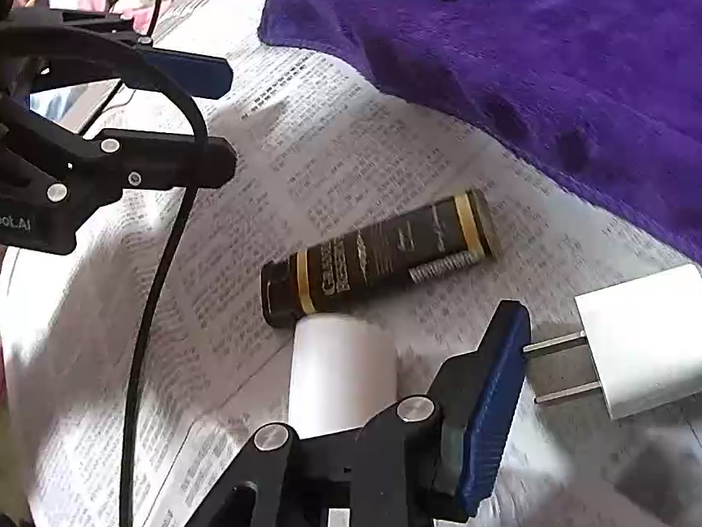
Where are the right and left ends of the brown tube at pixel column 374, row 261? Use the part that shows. column 491, row 217 and column 259, row 306
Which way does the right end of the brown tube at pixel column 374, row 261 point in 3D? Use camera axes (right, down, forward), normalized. x=0.89, y=-0.34, z=-0.31
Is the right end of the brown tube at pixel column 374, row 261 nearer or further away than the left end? Nearer.
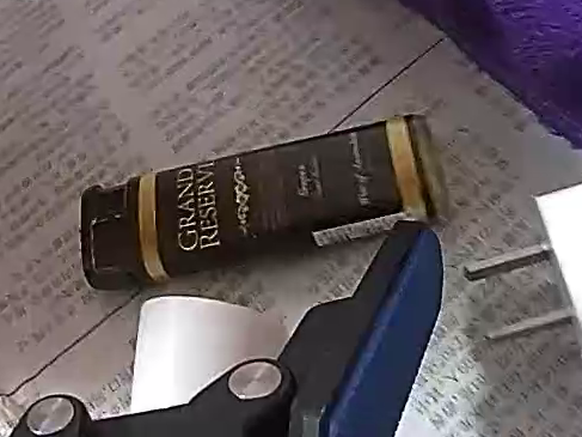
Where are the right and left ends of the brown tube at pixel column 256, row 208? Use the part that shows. column 436, row 160 and column 79, row 253
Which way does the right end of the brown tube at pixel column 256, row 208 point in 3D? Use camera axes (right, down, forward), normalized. x=0.94, y=-0.26, z=-0.20
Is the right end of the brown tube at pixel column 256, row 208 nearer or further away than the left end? Nearer.
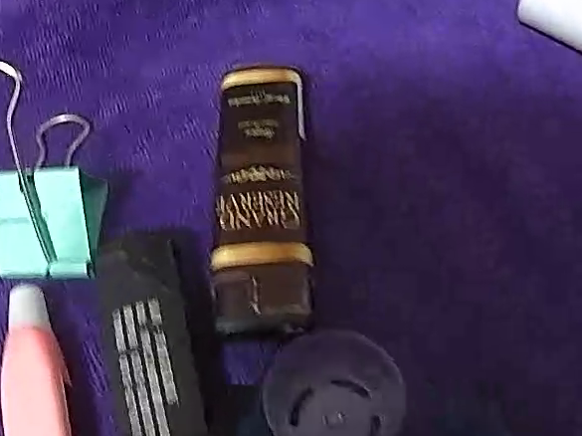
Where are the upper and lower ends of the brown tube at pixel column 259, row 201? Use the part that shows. column 259, row 67 and column 263, row 335
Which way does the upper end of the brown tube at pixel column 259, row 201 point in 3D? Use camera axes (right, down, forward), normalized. x=-0.04, y=-0.84, z=0.53
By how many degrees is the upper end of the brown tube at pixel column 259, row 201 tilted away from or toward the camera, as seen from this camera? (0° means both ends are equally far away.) Away from the camera by 36°.
